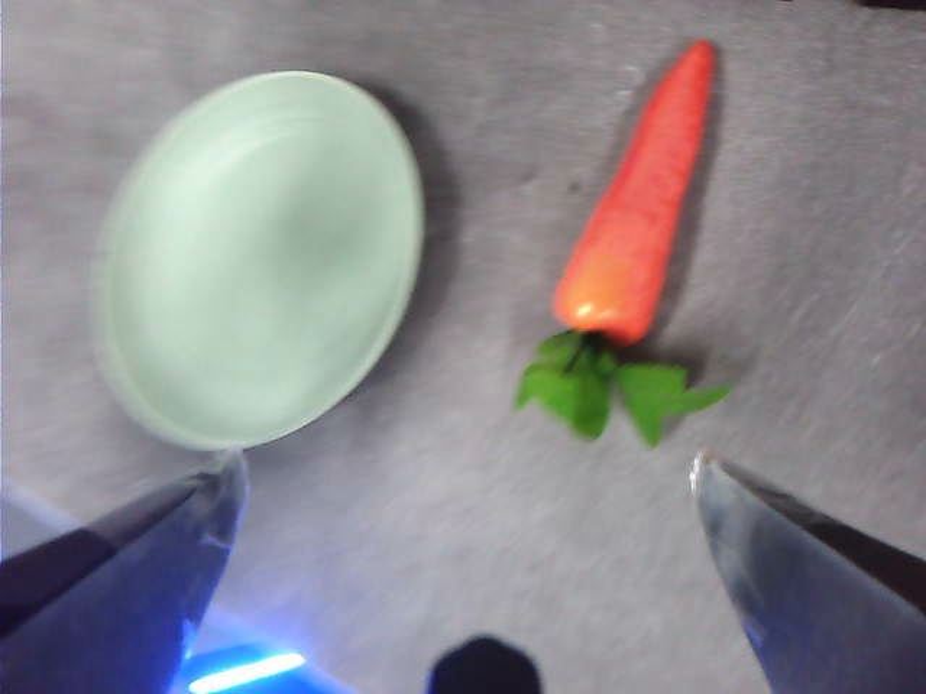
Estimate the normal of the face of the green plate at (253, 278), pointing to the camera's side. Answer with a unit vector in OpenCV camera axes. [-0.37, -0.18, -0.91]
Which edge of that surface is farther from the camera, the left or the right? The left edge
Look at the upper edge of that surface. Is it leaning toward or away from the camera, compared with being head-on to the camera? Away from the camera
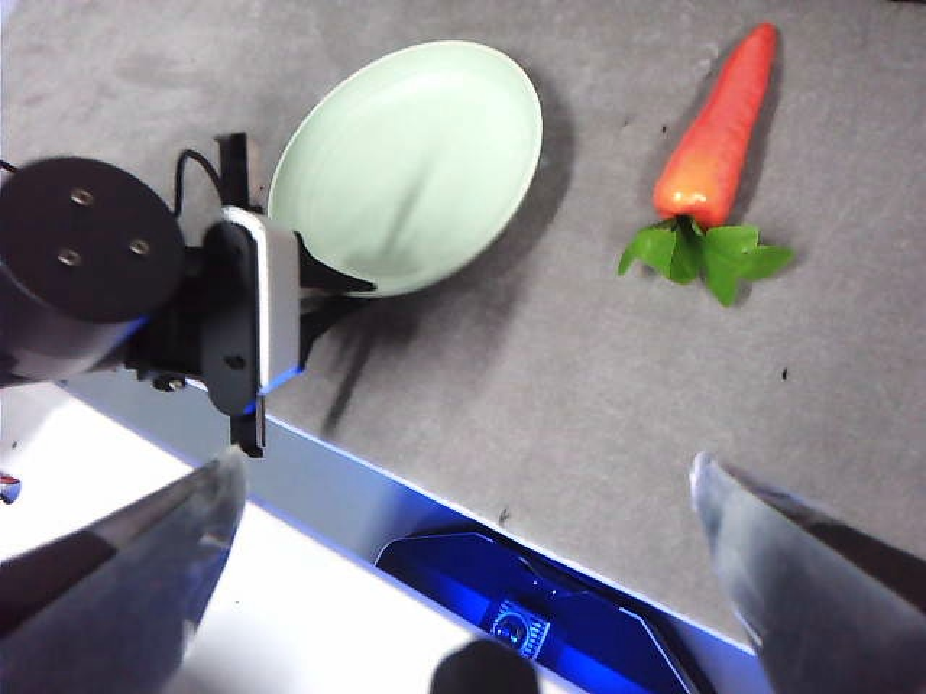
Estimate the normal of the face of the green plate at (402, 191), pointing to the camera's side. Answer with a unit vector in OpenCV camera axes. [-0.37, -0.32, -0.87]
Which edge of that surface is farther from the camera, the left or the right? The left edge
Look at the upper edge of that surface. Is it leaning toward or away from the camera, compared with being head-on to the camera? Away from the camera
